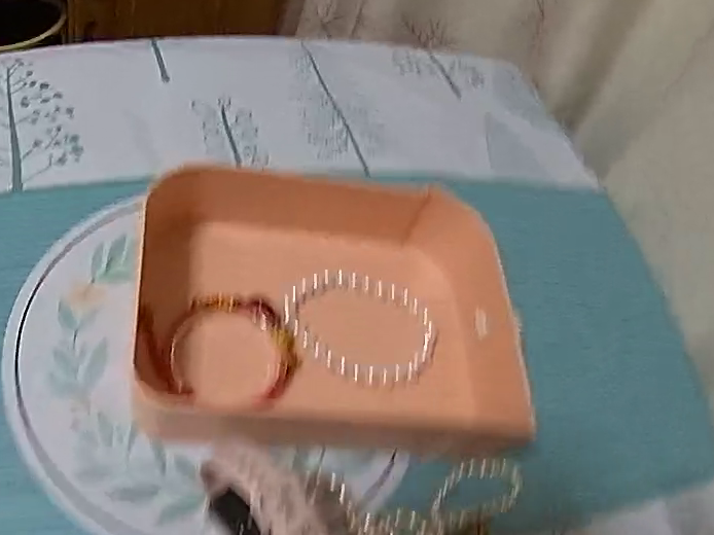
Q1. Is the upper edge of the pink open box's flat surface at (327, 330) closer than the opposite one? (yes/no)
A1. no

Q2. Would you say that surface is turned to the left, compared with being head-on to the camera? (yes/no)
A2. no

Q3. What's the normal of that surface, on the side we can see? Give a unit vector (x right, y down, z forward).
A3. (0.32, -0.58, -0.75)

